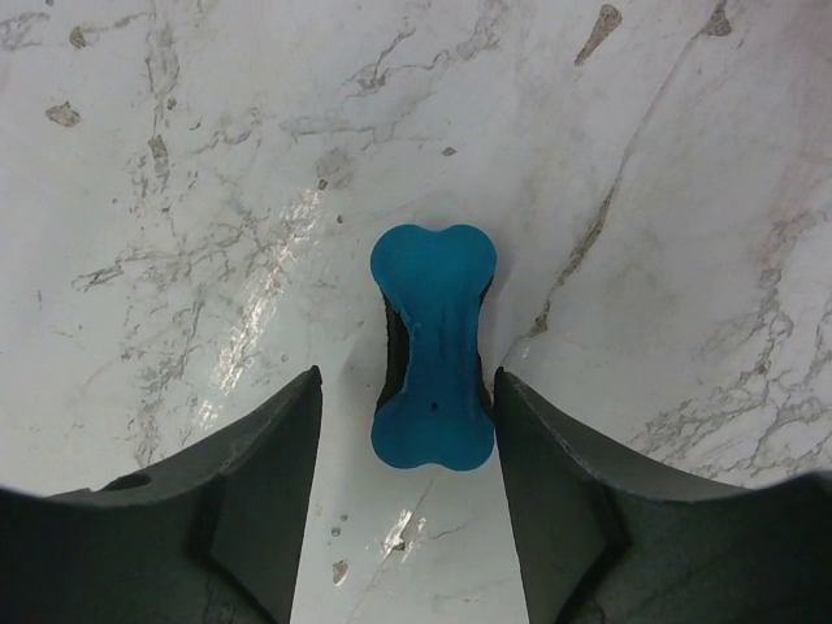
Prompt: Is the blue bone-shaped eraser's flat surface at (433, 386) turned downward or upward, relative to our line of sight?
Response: down

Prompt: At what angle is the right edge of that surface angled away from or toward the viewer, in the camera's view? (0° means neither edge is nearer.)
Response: away by 2 deg

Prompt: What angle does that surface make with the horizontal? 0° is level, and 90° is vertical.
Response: 4 deg

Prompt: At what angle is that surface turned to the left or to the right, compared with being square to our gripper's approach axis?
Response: left by 1 deg

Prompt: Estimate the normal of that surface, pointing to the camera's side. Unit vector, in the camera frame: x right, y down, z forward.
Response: (0.00, 0.14, -0.99)

